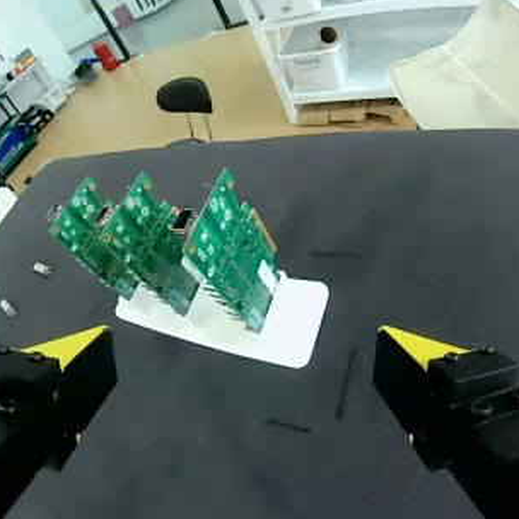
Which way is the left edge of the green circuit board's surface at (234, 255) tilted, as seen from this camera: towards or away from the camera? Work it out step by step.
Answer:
Normal (right, down, forward): x=0.87, y=0.11, z=-0.48
Result: towards the camera
